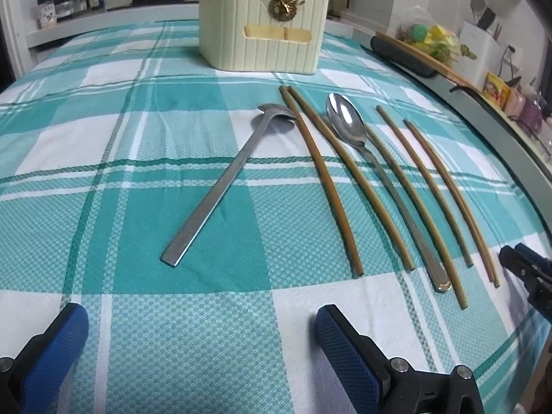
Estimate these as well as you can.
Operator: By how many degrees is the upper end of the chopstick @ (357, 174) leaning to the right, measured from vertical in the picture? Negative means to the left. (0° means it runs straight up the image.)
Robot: -34
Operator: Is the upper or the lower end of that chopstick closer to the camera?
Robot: The lower end
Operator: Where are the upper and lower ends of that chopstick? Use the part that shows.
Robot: (287, 87) and (412, 270)
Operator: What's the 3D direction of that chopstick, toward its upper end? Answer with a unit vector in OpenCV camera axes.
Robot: [-0.28, -0.73, 0.62]
